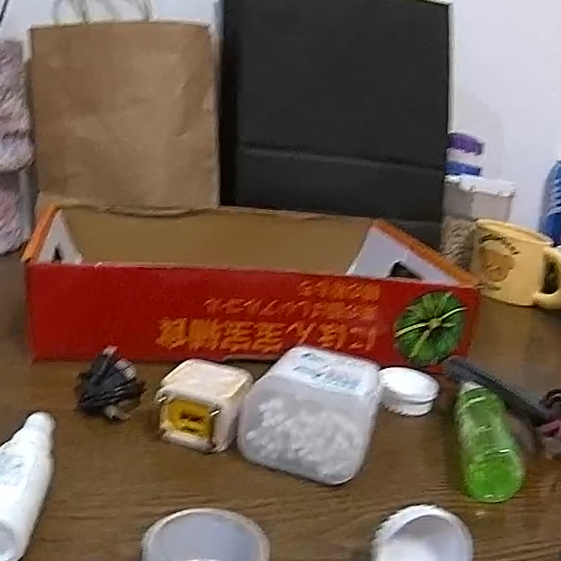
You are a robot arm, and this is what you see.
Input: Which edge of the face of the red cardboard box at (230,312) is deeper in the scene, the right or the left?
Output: The right edge.
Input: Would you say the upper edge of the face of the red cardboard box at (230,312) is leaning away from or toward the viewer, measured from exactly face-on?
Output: Toward the viewer.
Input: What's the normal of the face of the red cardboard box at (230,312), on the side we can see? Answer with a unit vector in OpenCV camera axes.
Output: x=0.23, y=0.33, z=-0.91
